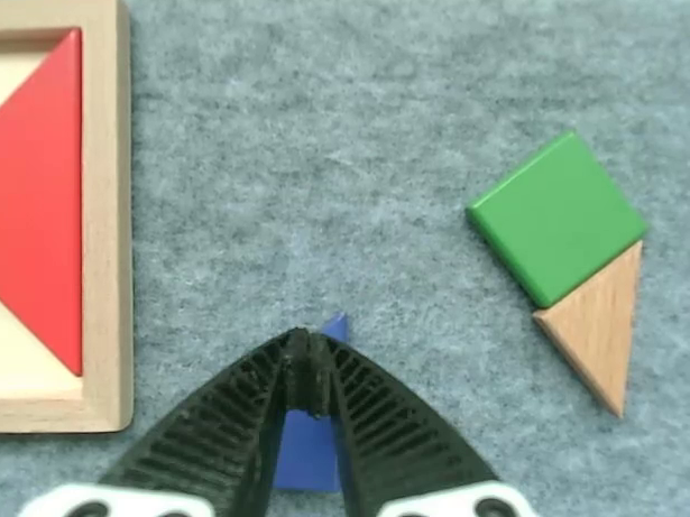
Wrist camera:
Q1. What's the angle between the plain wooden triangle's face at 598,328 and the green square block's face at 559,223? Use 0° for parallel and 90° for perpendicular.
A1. 1°

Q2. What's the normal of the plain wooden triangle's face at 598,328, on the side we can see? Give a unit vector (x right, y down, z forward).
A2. (0.01, -0.01, -1.00)

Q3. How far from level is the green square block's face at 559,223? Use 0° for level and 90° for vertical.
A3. 1°

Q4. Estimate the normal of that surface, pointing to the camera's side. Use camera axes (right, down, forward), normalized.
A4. (0.00, -0.01, -1.00)

